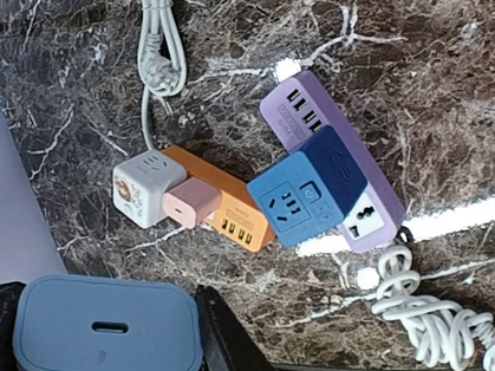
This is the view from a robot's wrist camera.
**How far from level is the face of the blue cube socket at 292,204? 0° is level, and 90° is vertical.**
1°

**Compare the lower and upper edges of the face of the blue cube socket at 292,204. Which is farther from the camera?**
The lower edge

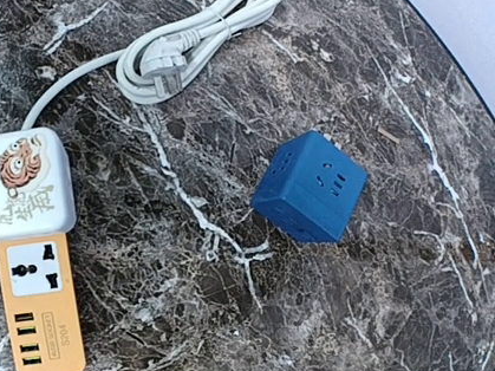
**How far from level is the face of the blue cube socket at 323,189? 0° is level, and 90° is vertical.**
1°

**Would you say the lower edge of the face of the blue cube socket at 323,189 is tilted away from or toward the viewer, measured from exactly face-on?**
Toward

